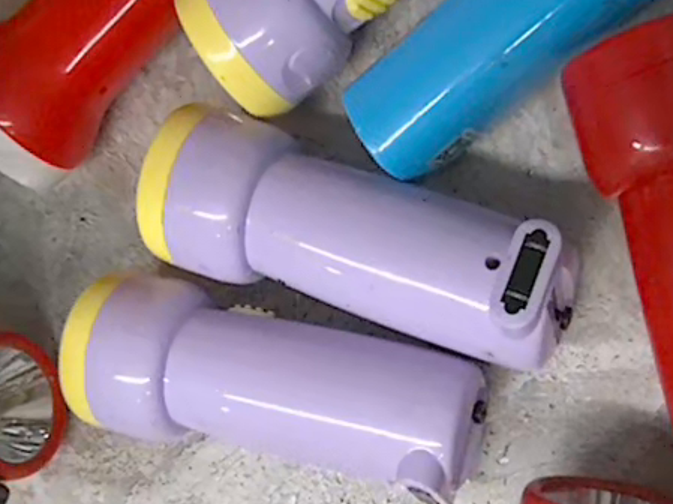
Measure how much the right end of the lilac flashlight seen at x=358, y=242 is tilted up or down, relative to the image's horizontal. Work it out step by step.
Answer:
Ends: right x=570, y=315; left x=142, y=168
Result: Down by 19 degrees.
